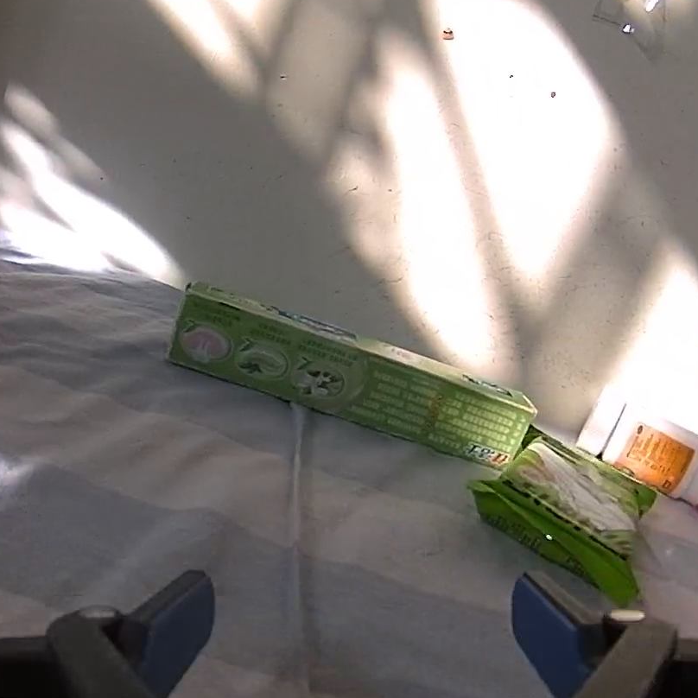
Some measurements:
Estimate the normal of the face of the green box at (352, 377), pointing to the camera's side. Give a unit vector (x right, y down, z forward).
[0.07, 0.22, -0.97]
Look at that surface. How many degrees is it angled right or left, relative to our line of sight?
Right by 4 degrees.
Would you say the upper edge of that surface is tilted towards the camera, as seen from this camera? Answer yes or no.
Yes.
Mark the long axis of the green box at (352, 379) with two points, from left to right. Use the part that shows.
(175, 323) and (527, 437)
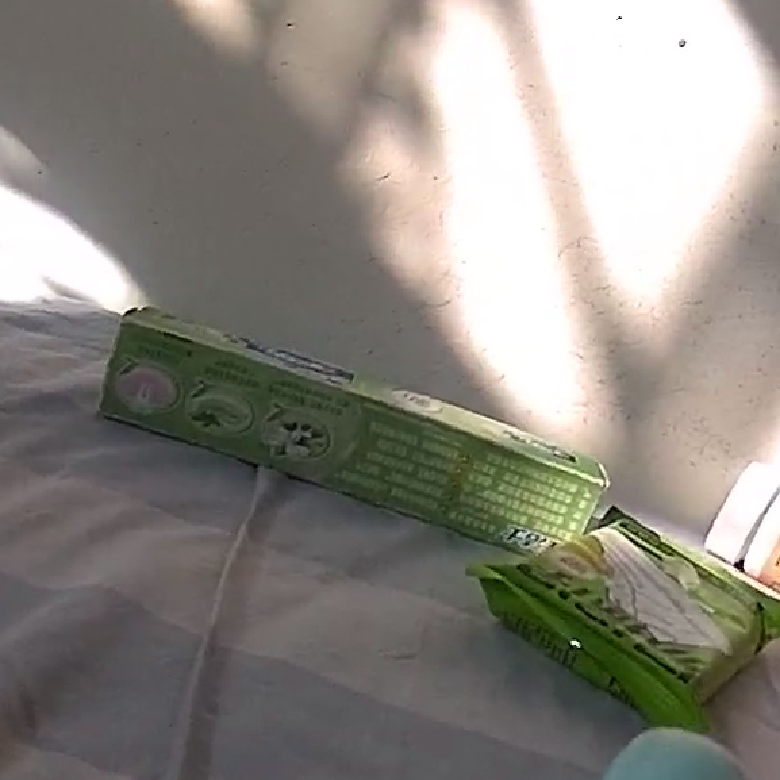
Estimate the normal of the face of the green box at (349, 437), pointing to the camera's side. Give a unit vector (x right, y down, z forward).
[-0.03, 0.18, -0.98]
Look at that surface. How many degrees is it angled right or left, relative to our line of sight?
Left by 4 degrees.
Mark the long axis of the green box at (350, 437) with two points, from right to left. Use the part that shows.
(593, 517) and (105, 366)
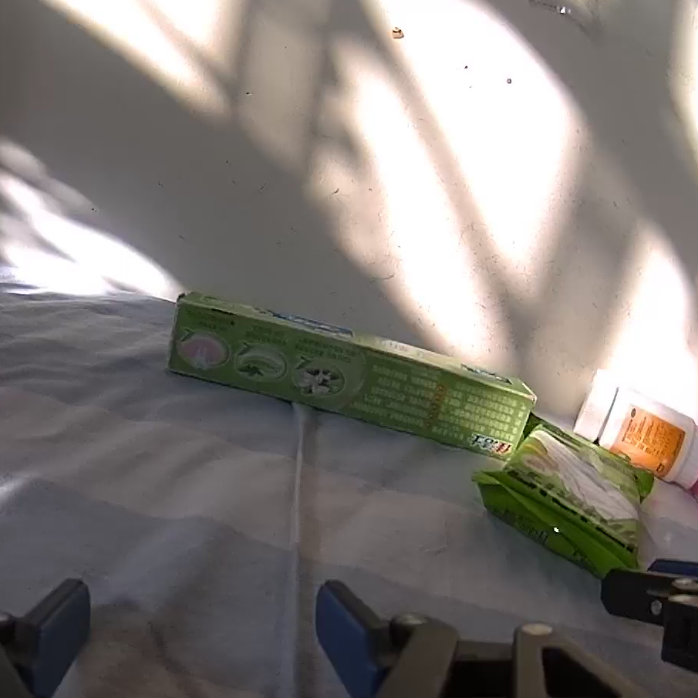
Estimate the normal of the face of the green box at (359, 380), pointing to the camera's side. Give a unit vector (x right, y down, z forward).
[0.07, 0.20, -0.98]
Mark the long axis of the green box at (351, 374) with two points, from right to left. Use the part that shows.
(527, 429) and (171, 327)
